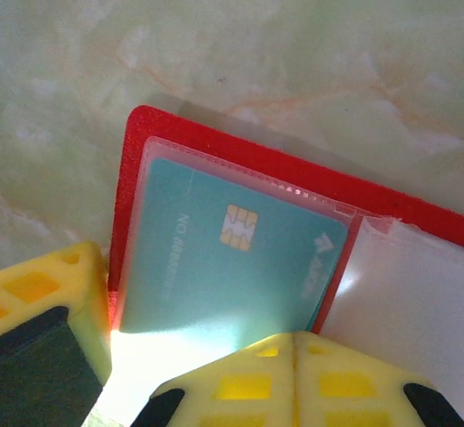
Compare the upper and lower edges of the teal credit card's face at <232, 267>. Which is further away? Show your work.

Normal (right, down, forward): x=-0.41, y=0.23, z=-0.88
Result: Lower

